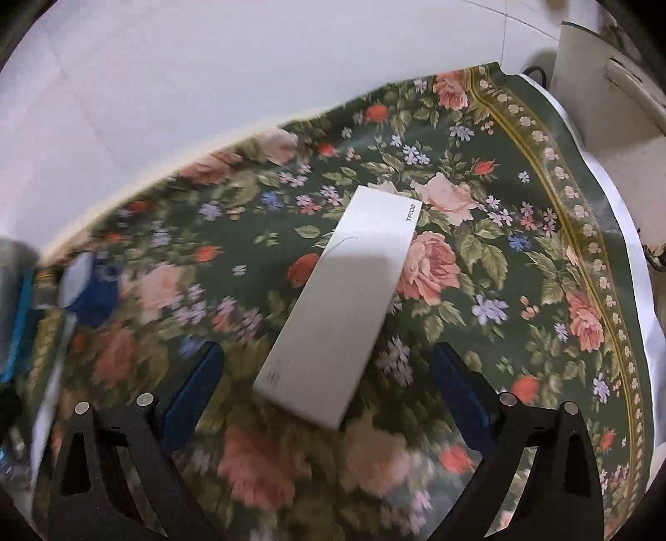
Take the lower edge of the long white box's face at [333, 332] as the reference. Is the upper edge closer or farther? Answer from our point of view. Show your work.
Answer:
Normal (right, down, forward): [-0.09, -0.48, -0.87]
Result: farther
